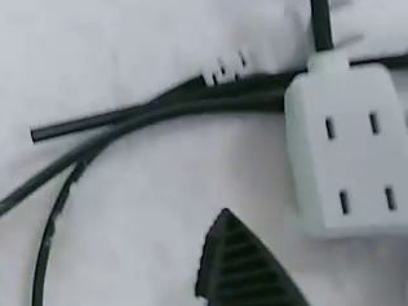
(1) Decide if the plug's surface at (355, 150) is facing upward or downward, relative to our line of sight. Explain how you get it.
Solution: Normal (right, down, forward): (0.02, -0.20, -0.98)
Result: Upward.
